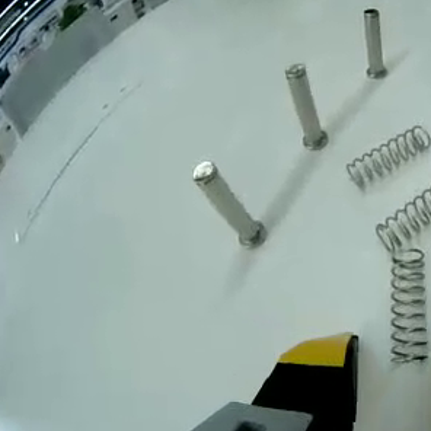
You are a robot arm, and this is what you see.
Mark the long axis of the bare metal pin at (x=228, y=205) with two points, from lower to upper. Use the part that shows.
(x=260, y=244) and (x=198, y=165)
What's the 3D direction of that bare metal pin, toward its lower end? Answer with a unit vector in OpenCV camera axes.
x=0.49, y=0.52, z=0.70
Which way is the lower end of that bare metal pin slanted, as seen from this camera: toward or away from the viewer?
away
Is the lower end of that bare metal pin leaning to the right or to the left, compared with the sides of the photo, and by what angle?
38° right
